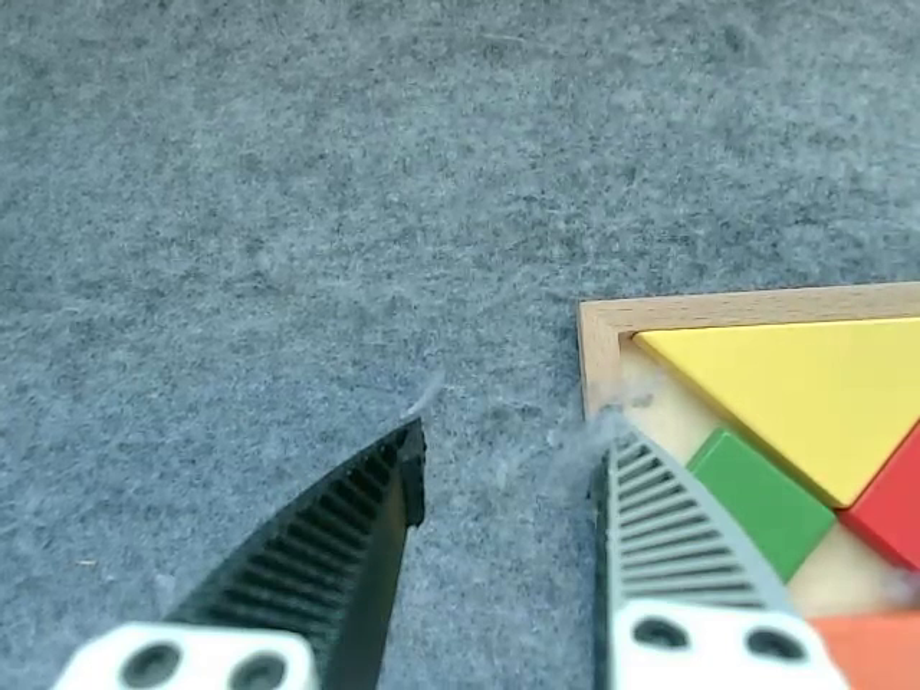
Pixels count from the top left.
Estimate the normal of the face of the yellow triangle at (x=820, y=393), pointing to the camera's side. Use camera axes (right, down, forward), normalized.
x=-0.05, y=-0.22, z=-0.97
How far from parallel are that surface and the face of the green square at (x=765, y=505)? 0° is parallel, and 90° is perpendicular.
1°.
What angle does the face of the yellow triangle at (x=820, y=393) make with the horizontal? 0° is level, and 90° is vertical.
1°.
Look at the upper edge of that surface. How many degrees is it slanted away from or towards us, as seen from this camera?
10° away.
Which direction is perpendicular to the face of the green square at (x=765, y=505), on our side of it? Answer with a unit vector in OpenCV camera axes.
x=-0.04, y=-0.23, z=-0.97
